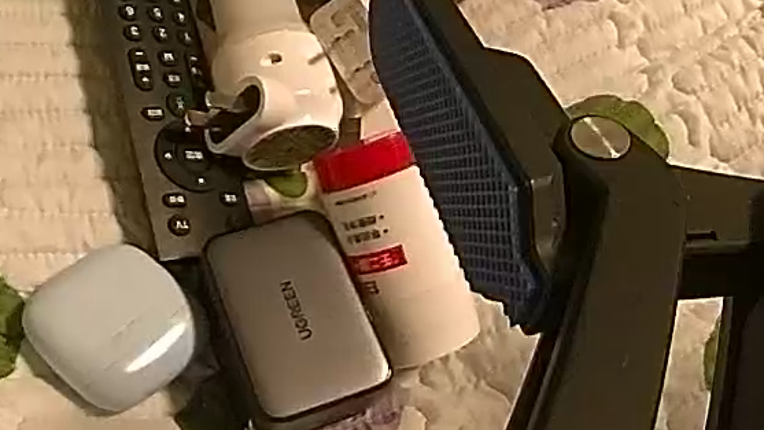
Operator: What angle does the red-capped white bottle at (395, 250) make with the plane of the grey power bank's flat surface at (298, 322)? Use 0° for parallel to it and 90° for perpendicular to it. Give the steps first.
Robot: Ends: lower (432, 361); upper (355, 139)
Axis, upper to lower (right, down, forward): (0.34, 0.93, 0.09)
Other normal: (0.16, -0.41, -0.90)
Result: 25°
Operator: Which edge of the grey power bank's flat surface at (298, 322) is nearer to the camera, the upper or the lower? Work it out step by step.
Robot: Normal (right, down, forward): (0.16, -0.41, -0.90)
Result: The lower edge
